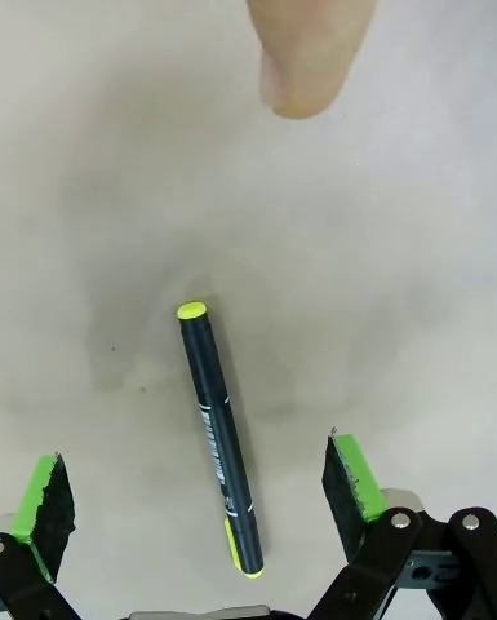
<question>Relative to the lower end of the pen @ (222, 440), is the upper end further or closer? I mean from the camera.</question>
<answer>closer</answer>
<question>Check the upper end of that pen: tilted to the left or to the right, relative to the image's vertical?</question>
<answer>to the left</answer>
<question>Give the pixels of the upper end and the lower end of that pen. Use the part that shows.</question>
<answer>(189, 302) and (253, 578)</answer>
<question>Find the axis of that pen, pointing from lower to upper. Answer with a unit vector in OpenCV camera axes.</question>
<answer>(-0.18, -0.91, -0.38)</answer>
